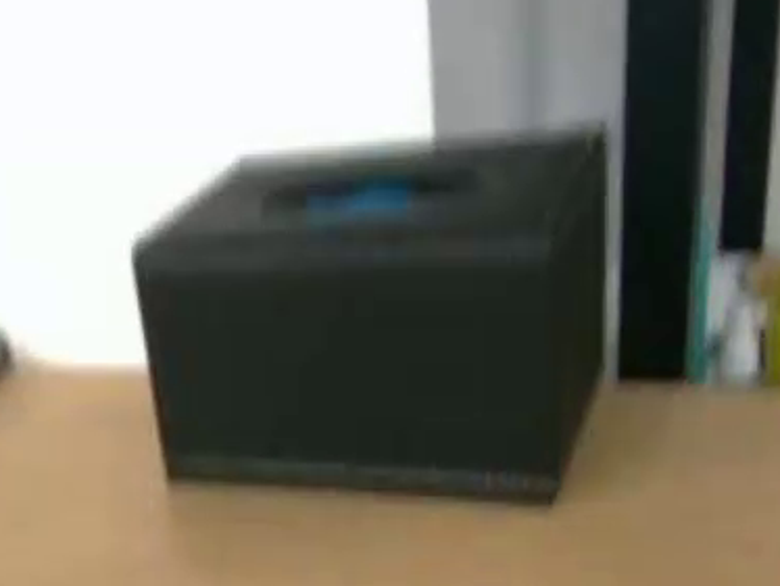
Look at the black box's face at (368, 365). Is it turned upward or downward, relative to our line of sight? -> down
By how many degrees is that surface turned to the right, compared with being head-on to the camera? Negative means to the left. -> -21
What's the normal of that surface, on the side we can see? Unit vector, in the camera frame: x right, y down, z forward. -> (-0.31, 0.34, -0.89)
